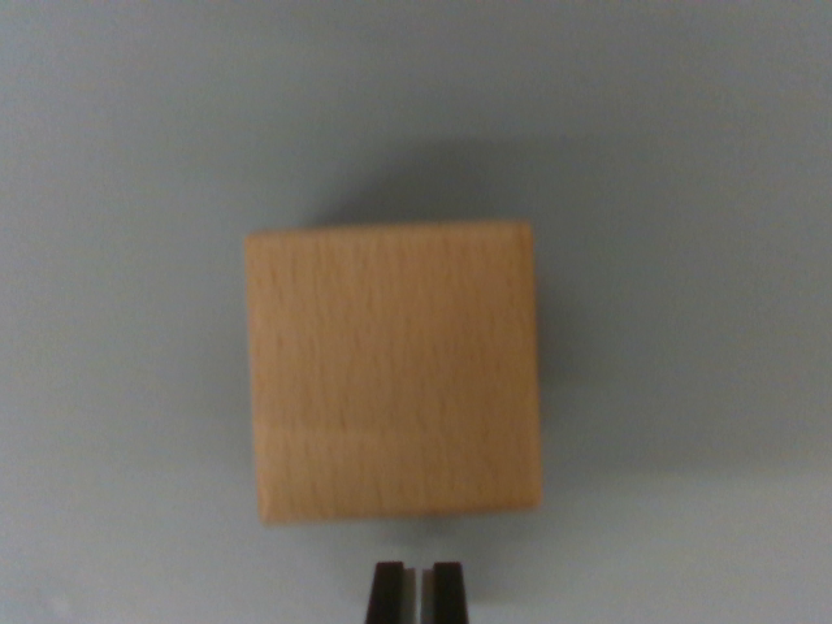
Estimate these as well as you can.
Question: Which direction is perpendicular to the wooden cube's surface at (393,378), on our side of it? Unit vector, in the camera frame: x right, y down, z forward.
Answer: [0.04, 0.04, -1.00]

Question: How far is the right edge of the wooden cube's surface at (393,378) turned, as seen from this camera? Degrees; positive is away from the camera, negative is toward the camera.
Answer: 1

